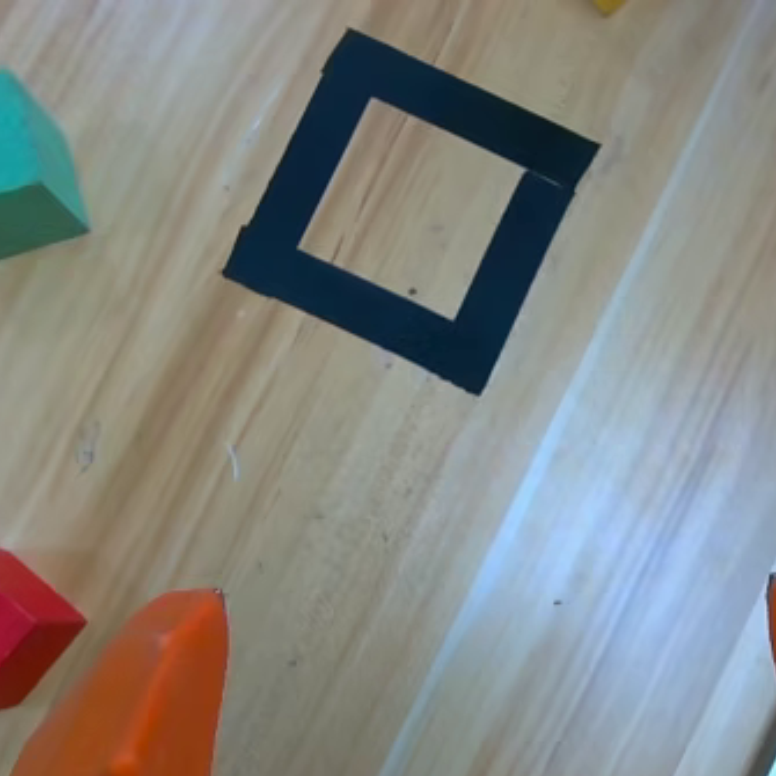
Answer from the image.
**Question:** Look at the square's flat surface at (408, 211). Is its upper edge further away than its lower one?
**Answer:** yes

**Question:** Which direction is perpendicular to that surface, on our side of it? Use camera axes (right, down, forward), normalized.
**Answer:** x=-0.08, y=-0.23, z=-0.97

